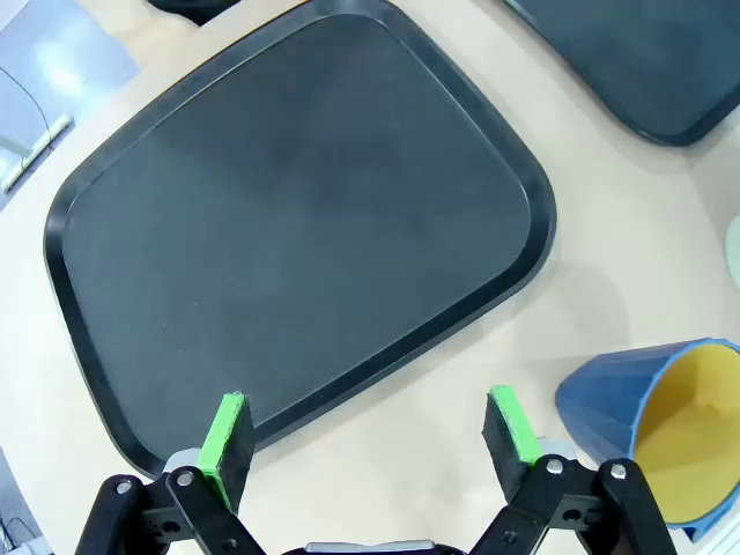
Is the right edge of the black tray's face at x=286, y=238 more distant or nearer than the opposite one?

nearer

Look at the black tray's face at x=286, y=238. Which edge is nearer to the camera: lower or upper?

the lower edge

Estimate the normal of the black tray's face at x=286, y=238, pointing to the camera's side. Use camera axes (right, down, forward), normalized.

[-0.10, -0.14, -0.98]

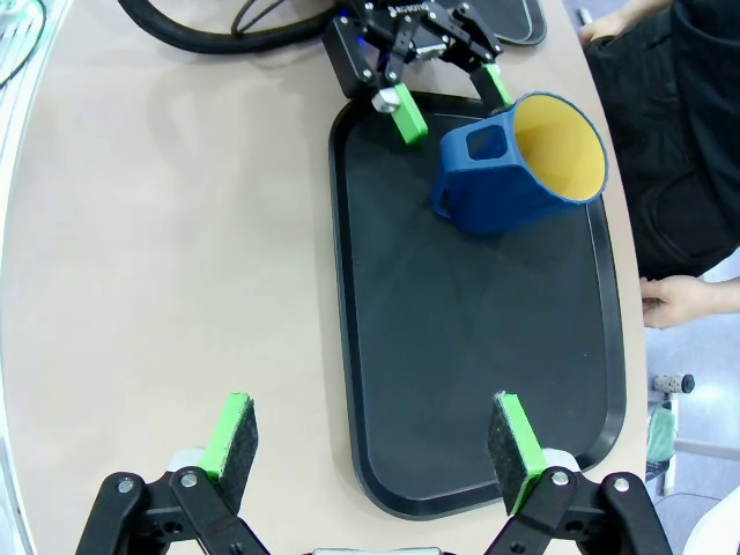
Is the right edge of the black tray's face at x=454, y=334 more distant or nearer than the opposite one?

more distant

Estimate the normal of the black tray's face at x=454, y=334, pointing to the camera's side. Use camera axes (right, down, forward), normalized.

[0.23, -0.17, -0.96]

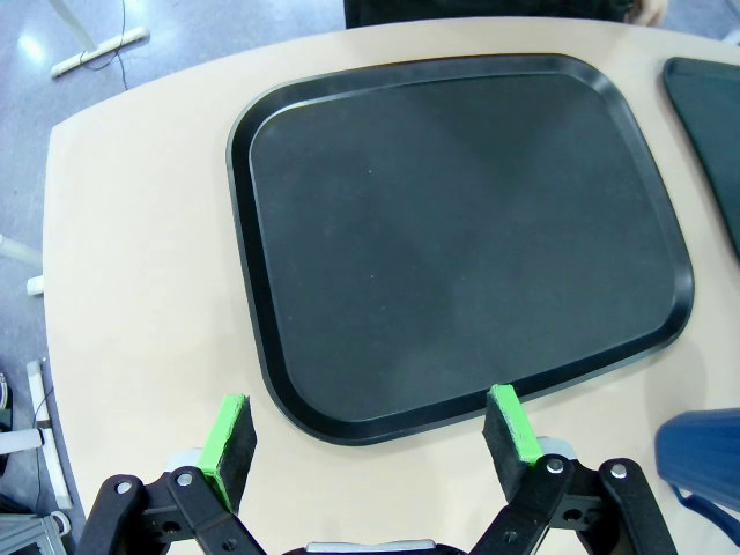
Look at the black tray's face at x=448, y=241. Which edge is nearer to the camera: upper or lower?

the lower edge

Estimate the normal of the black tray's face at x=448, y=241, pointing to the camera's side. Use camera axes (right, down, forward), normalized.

[0.03, -0.20, -0.98]

